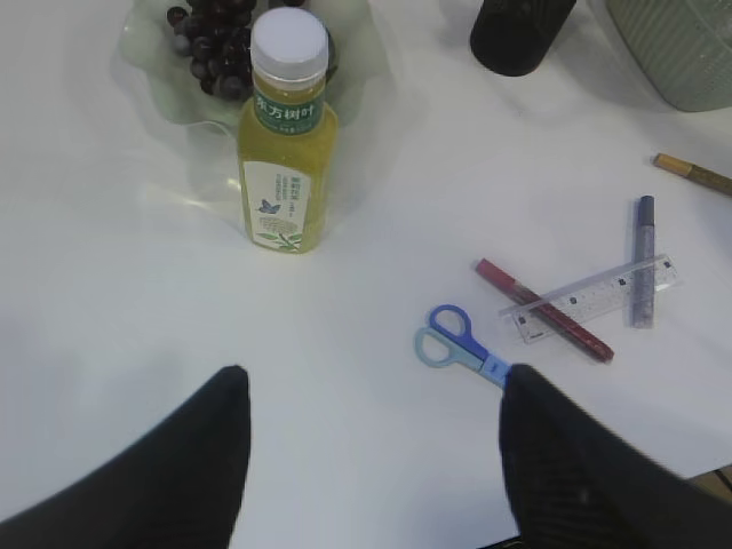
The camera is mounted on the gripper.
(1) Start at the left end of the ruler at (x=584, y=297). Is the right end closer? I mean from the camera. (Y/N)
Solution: N
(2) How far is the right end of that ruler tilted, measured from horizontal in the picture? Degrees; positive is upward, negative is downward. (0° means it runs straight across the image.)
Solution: 22
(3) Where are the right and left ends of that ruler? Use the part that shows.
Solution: (x=672, y=261) and (x=505, y=330)
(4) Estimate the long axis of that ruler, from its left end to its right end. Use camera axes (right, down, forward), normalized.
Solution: [0.91, -0.33, 0.24]
